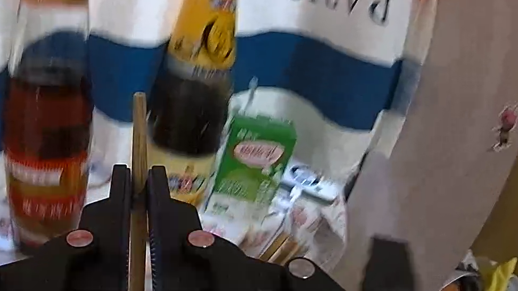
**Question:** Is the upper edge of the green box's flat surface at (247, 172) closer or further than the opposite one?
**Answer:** closer

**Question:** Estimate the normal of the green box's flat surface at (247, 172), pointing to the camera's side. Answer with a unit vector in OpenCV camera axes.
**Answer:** x=0.05, y=0.42, z=-0.90

